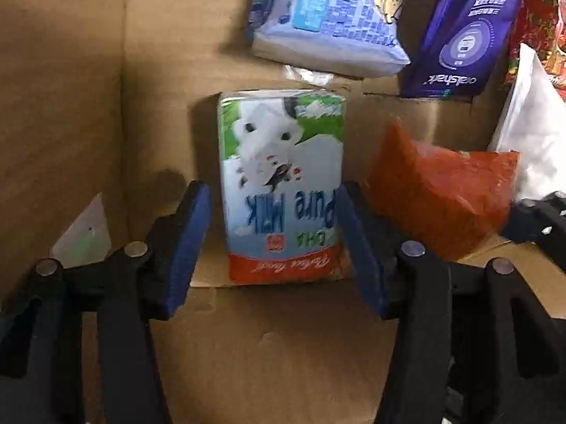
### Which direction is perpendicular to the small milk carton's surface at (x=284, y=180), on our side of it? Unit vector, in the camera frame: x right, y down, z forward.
[0.16, 0.51, -0.84]

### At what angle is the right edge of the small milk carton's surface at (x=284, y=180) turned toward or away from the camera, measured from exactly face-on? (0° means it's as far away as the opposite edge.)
Away by 11 degrees.

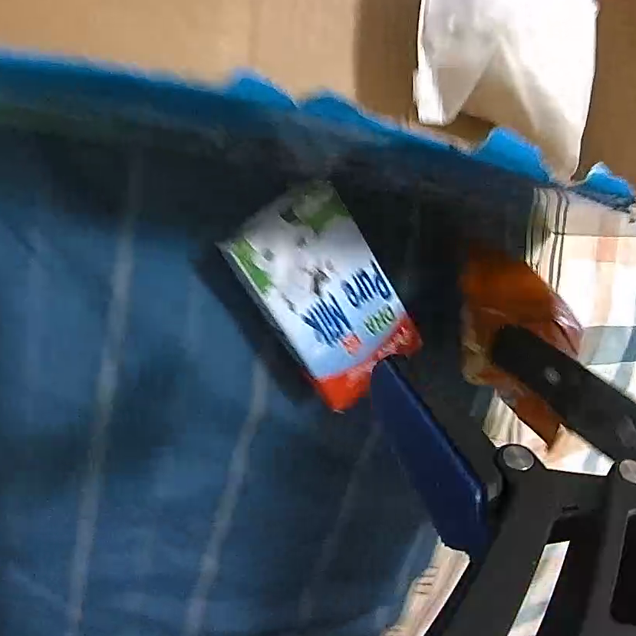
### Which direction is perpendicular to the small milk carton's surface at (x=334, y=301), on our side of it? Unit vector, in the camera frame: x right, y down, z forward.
[0.33, 0.22, -0.92]

